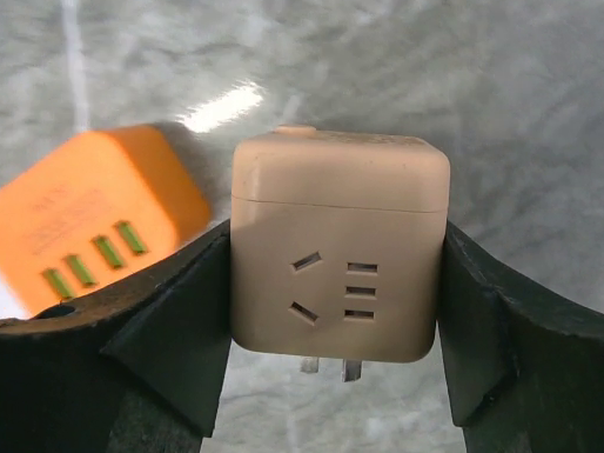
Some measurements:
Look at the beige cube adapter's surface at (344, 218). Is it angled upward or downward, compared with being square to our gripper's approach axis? Up
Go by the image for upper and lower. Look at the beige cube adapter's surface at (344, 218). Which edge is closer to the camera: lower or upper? Upper
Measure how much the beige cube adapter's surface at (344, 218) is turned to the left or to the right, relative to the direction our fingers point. Left by 1°
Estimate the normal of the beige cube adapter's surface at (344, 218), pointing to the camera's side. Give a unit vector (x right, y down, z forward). x=-0.13, y=0.21, z=-0.97
